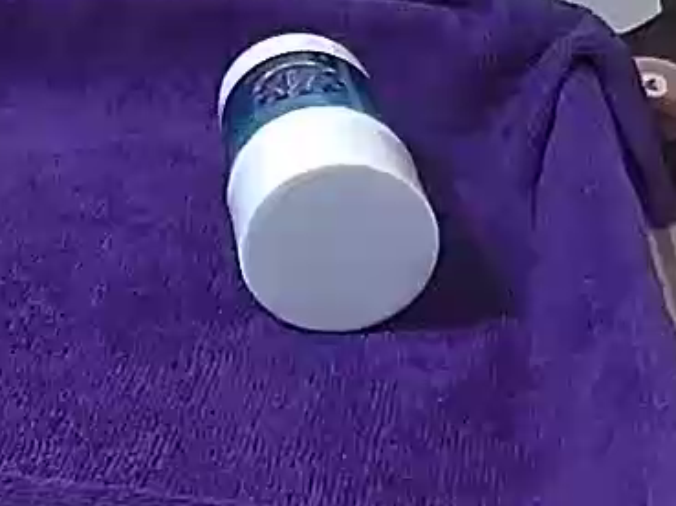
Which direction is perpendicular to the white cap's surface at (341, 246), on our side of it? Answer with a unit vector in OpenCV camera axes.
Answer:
(0.15, 0.43, -0.89)
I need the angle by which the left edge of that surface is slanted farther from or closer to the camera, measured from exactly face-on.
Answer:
Closer to the camera by 10°.
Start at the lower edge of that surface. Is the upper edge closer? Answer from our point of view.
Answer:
Yep.
